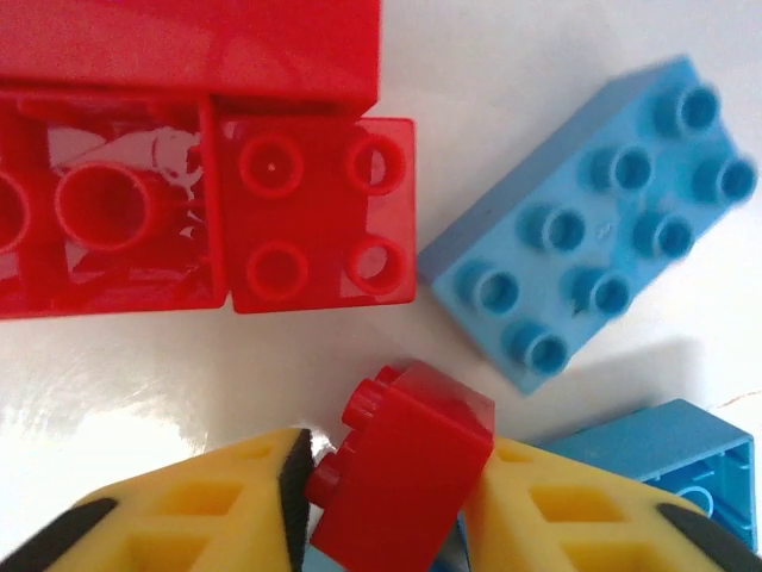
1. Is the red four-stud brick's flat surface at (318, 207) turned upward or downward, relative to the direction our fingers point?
Up.
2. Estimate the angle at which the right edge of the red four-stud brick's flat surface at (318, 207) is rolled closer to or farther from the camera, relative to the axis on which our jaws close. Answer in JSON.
{"direction": "farther", "degrees": 15}
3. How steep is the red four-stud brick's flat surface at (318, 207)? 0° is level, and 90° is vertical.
3 degrees.
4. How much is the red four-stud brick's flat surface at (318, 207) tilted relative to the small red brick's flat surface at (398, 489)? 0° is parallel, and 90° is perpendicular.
23 degrees.
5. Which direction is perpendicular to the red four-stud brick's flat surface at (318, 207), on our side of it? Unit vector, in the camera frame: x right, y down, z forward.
(0.26, 0.19, -0.95)
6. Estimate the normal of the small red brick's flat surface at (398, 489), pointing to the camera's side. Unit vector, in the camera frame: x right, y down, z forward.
(-0.13, 0.09, -0.99)
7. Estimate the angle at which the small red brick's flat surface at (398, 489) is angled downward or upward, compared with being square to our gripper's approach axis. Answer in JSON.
{"direction": "up", "degrees": 22}
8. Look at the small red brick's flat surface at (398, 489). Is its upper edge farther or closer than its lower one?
Closer.
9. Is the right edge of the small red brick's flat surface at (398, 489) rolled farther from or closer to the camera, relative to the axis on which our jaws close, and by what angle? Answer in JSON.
{"direction": "closer", "degrees": 7}
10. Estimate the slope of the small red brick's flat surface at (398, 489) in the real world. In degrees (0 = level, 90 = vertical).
21 degrees.
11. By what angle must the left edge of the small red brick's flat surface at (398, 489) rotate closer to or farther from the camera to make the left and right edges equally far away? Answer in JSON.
{"turn": "closer", "degrees": 6}
